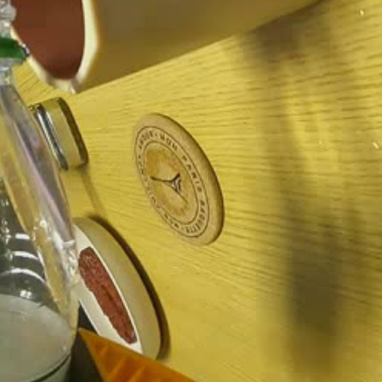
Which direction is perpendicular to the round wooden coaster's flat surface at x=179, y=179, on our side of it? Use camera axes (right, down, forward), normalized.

x=-0.80, y=0.42, z=-0.42

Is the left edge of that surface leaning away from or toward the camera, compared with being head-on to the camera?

away from the camera

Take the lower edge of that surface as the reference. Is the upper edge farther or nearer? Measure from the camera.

nearer

